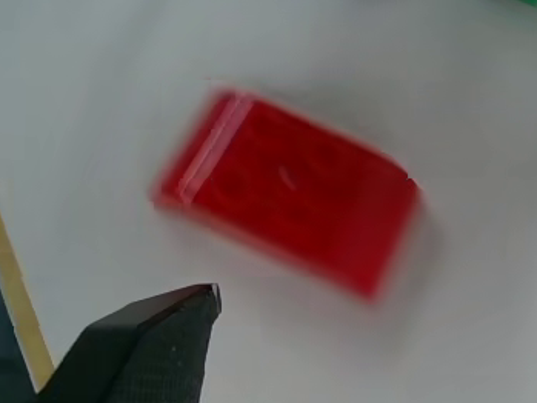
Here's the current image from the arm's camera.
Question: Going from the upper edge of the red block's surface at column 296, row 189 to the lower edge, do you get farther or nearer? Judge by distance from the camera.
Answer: nearer

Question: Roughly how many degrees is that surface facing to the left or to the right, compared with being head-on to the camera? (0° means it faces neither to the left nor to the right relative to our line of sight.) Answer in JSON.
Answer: {"direction": "left", "degrees": 7}

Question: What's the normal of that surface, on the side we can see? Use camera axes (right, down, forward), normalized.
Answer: x=-0.16, y=-0.30, z=-0.94

